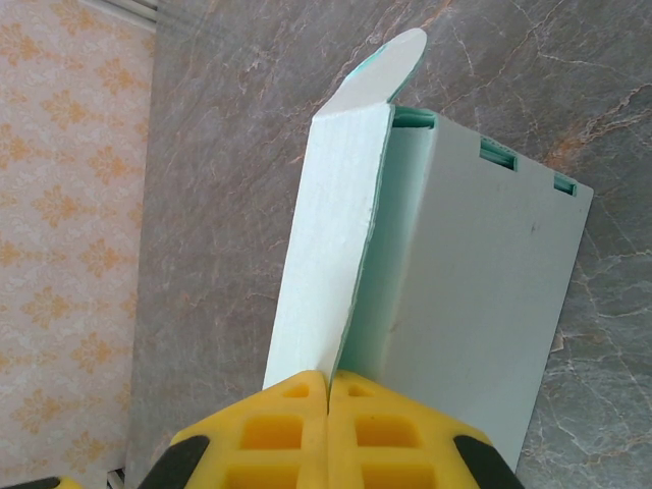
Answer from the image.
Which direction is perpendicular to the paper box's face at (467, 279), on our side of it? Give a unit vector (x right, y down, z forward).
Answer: [0.61, 0.23, -0.76]
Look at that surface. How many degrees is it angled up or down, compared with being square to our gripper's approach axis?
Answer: 10° up.
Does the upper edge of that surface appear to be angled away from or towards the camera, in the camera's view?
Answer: Towards.
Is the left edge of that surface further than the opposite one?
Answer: Nope.
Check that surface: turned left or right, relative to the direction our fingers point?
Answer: Right.
